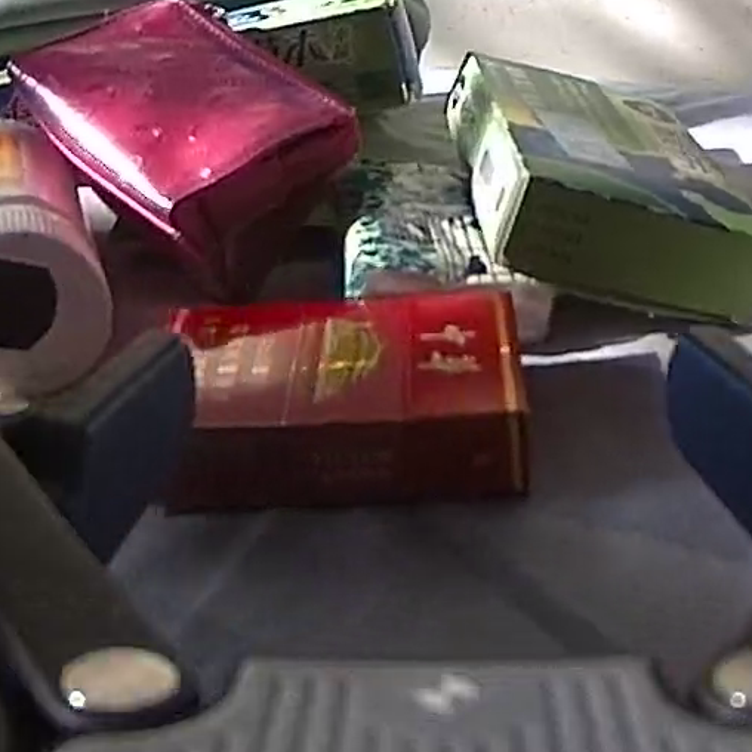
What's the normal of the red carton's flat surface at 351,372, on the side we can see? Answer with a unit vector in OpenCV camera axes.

(-0.10, -0.83, -0.55)

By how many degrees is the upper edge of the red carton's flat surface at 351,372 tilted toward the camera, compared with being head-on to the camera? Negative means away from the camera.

-57

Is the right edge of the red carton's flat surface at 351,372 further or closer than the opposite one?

closer

